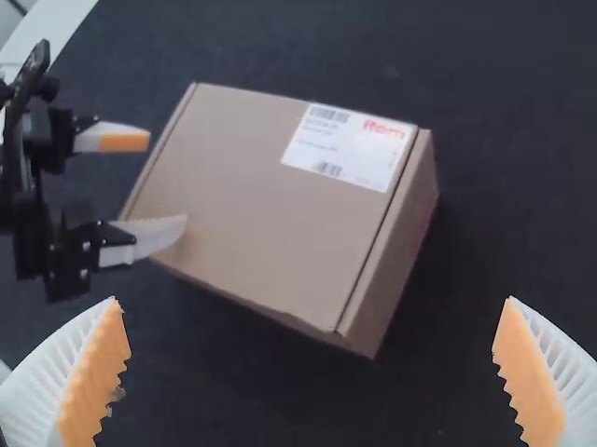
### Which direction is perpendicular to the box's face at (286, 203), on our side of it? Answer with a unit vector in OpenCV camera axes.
[-0.33, -0.38, -0.87]

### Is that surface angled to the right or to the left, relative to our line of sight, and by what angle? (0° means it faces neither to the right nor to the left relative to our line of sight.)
22 degrees left

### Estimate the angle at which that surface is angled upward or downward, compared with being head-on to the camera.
26 degrees up

